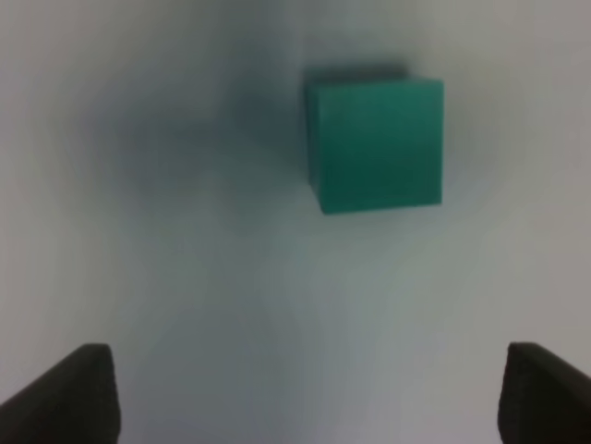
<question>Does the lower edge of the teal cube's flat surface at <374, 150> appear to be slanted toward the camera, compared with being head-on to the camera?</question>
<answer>no</answer>
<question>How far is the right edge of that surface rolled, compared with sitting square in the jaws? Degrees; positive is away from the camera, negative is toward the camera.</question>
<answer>4</answer>
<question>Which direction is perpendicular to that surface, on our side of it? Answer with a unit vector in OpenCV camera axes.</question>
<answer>x=0.06, y=0.28, z=-0.96</answer>
